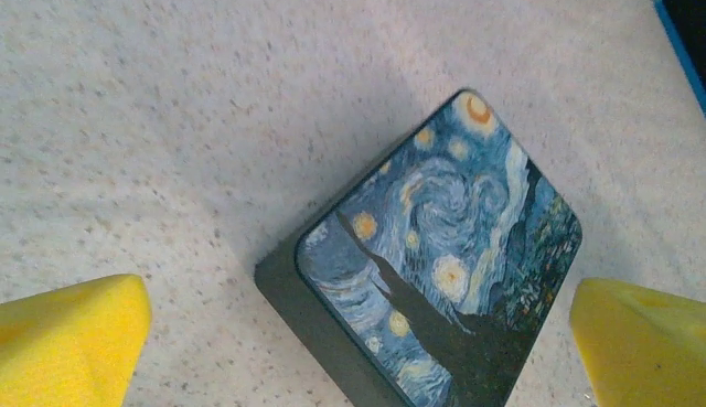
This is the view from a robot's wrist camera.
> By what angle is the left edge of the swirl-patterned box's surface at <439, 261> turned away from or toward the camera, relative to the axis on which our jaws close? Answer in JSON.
{"direction": "toward", "degrees": 29}
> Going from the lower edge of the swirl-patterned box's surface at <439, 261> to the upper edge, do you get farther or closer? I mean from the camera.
Farther.
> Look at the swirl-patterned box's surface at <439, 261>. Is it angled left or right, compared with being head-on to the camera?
Right.
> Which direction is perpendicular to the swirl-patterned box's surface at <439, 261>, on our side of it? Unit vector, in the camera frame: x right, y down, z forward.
x=0.46, y=-0.25, z=-0.85
